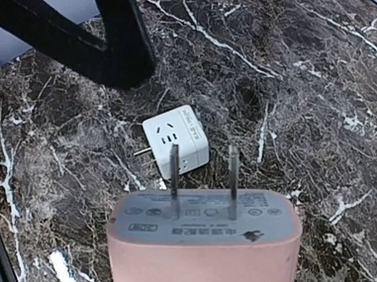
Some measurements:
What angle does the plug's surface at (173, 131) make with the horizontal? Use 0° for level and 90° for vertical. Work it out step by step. Normal (right, down, forward): x=-0.08, y=-0.46, z=-0.88
Up: x=-0.06, y=-0.47, z=-0.88
Result: 1°
